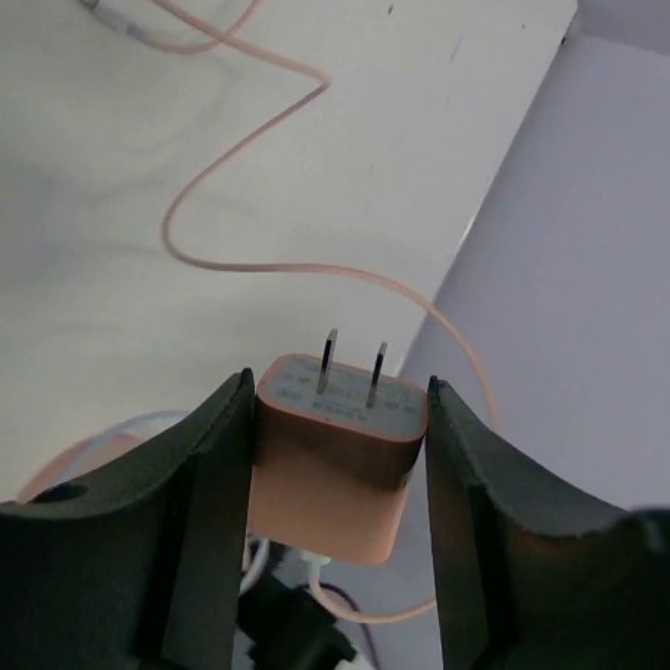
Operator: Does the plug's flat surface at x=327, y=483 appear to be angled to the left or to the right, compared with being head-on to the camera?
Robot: To the left
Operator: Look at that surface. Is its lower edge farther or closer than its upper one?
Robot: Farther
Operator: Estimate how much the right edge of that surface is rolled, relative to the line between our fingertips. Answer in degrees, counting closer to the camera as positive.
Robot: 7
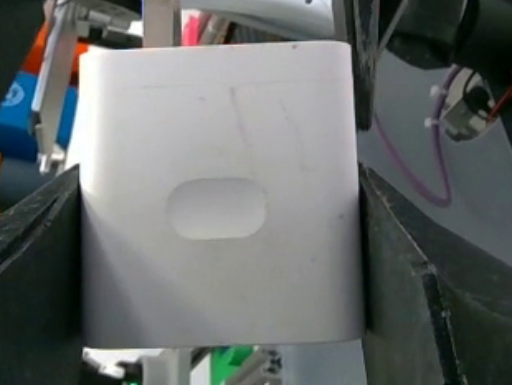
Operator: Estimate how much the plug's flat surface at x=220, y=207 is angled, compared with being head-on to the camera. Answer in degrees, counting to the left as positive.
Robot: 5
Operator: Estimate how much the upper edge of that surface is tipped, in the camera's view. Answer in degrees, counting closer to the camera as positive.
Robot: 0
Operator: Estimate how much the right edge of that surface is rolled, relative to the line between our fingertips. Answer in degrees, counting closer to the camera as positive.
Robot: 2
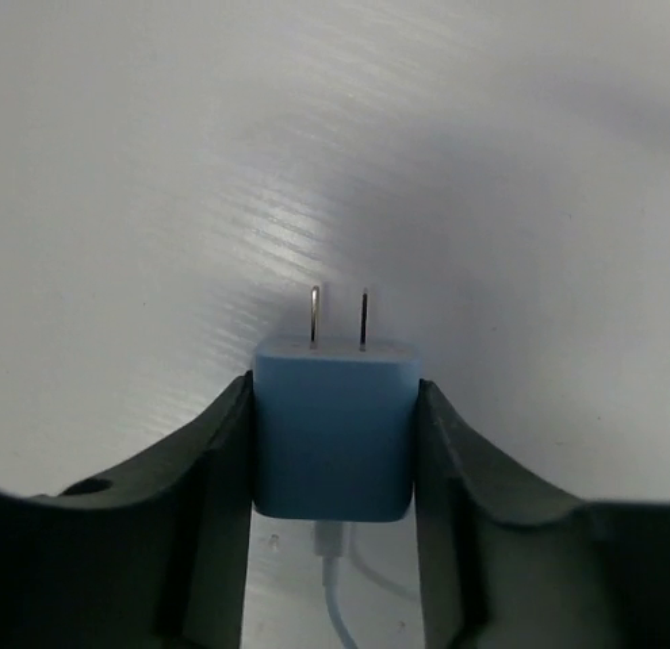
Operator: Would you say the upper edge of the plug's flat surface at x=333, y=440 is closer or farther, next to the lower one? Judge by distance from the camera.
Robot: Closer
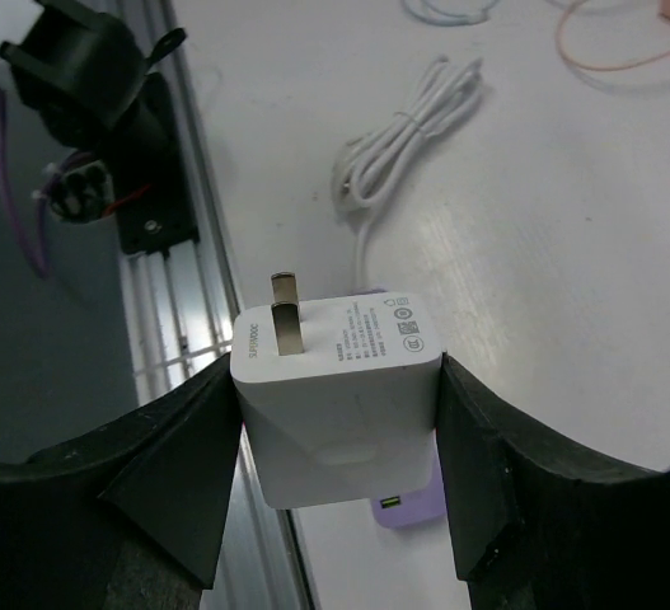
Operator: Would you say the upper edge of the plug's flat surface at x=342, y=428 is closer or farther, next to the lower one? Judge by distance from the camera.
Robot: Closer
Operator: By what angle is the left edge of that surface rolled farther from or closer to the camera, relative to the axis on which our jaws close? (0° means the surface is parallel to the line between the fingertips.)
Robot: 7° closer to the camera
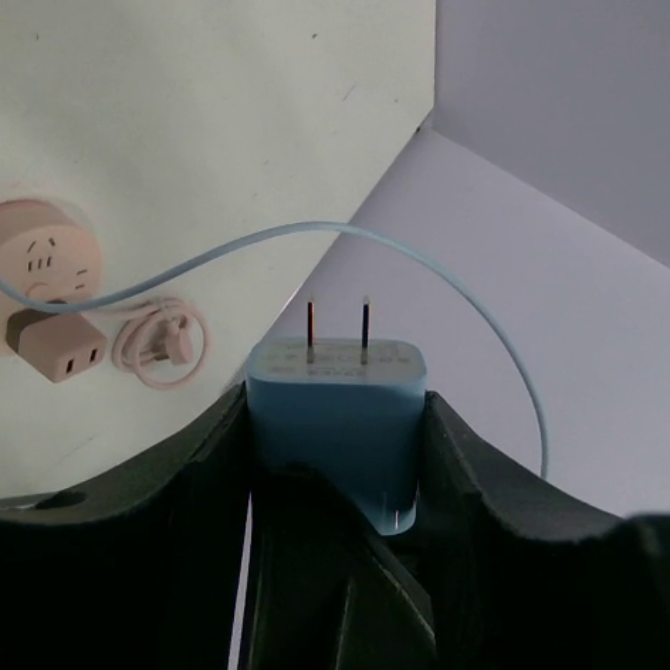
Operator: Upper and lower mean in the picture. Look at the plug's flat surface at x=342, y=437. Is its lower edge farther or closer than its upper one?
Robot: Farther
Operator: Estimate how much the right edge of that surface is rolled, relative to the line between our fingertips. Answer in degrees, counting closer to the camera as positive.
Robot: -2
